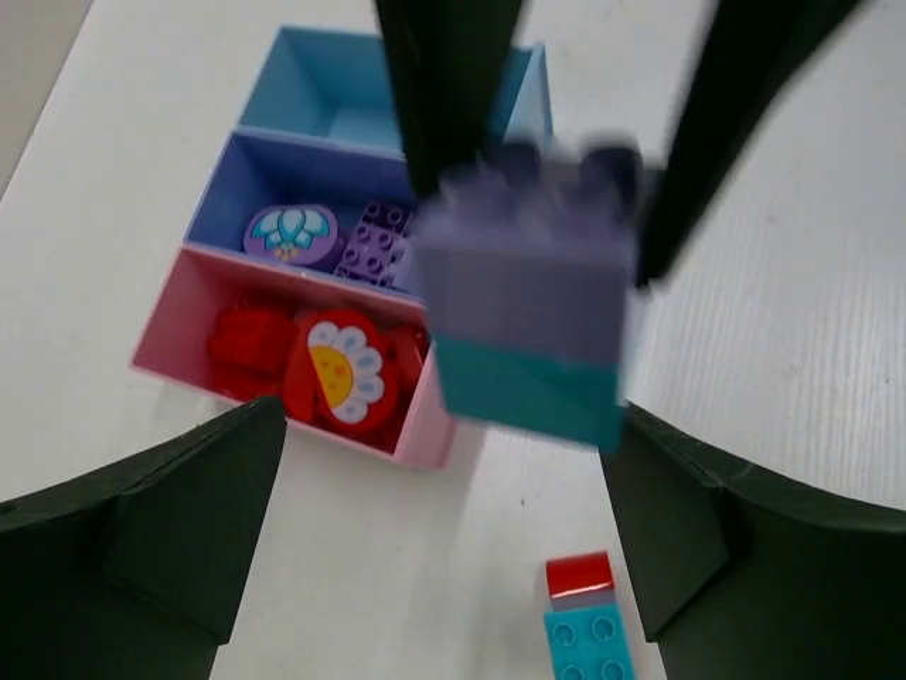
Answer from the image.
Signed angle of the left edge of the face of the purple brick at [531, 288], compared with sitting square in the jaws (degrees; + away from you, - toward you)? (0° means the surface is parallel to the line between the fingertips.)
20
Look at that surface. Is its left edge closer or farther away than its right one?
farther away
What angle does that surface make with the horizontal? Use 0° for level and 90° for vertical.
55 degrees
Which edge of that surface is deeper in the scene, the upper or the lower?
lower
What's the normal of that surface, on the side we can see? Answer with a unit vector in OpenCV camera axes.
(-0.35, 0.62, -0.70)
